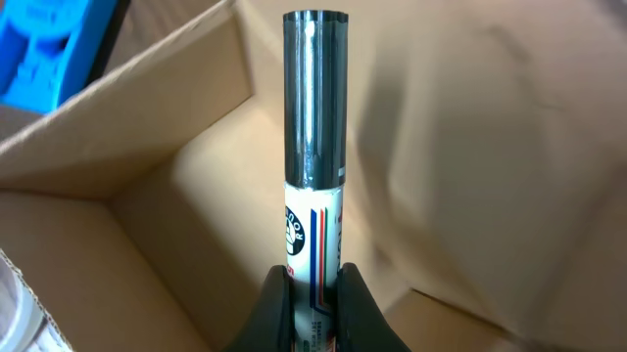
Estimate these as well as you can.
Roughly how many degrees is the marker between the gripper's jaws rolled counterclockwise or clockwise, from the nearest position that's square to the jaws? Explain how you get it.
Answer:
Ends: upper (317, 11); lower (312, 351)
Axis, lower to upper (right, down, forward): [0.01, -0.98, -0.20]
Fingers: [0.00, -0.42, 0.91]
Result: 0°.
